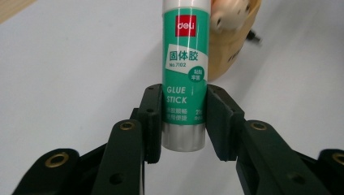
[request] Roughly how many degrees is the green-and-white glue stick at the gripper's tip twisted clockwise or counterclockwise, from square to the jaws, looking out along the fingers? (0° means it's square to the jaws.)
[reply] CW by 3 degrees.
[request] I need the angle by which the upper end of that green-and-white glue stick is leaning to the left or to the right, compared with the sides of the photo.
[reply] Right by 3 degrees.
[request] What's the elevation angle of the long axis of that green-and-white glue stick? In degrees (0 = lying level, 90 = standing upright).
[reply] 33 degrees.
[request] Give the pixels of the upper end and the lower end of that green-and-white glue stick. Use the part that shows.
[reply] column 189, row 0 and column 181, row 151
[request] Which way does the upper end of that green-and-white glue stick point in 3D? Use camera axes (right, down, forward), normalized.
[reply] [0.04, -0.99, -0.14]
